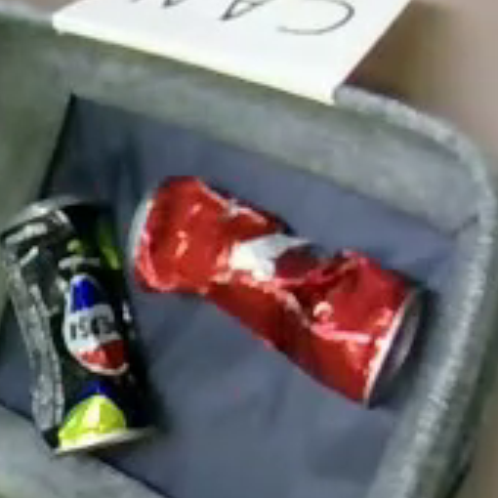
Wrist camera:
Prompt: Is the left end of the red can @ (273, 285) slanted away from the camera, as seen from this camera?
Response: Yes

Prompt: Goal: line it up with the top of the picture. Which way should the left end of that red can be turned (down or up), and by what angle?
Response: Turn it down by 29°

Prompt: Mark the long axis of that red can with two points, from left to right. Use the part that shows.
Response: (137, 213) and (405, 360)

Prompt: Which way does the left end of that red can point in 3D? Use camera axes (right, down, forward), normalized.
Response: (-0.82, -0.39, 0.42)

